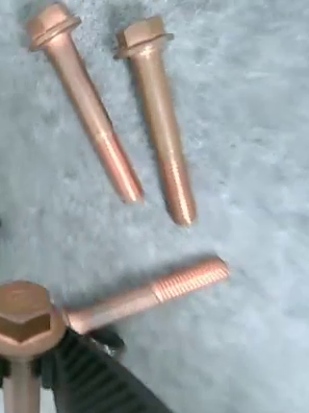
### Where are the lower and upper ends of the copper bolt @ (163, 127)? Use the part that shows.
(185, 225) and (138, 21)

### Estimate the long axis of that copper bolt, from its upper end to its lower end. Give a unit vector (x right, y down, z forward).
x=0.24, y=0.92, z=0.31

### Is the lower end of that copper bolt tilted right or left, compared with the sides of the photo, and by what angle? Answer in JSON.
{"direction": "right", "degrees": 13}

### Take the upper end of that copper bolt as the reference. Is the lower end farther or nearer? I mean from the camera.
farther

